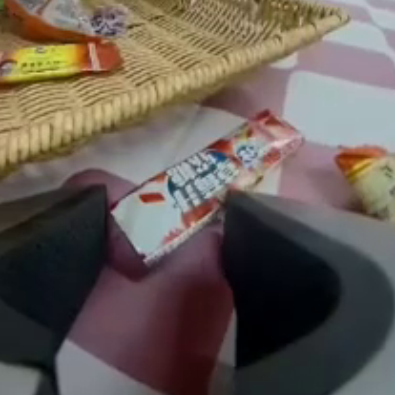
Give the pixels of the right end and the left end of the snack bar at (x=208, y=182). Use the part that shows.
(x=288, y=121) and (x=121, y=239)
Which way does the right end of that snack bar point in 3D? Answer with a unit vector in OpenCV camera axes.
[0.73, -0.51, 0.45]
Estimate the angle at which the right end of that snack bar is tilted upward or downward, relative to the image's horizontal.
35° up
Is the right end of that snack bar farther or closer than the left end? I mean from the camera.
farther
